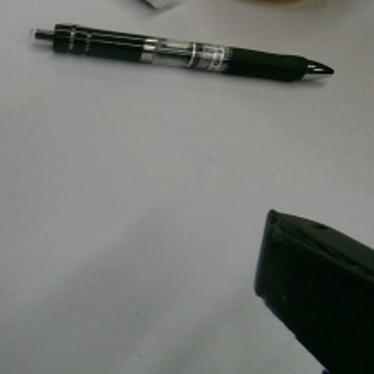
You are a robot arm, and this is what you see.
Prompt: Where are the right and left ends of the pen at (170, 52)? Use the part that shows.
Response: (332, 74) and (33, 34)

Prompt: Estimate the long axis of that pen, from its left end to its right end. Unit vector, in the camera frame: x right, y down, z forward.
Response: (0.92, 0.13, 0.36)

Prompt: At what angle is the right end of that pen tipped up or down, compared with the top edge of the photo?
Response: 8 degrees down

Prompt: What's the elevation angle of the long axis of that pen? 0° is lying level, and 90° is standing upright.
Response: 0 degrees

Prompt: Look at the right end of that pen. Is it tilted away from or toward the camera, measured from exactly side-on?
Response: Away

